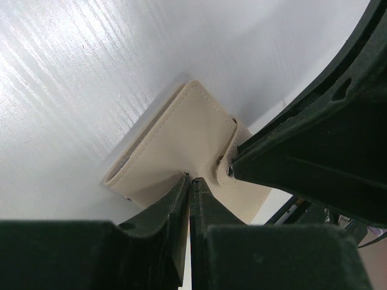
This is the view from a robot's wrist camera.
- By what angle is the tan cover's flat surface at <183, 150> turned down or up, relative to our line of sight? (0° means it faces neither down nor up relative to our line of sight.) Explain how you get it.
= Normal (right, down, forward): x=0.48, y=0.18, z=-0.86
Result: 13° down
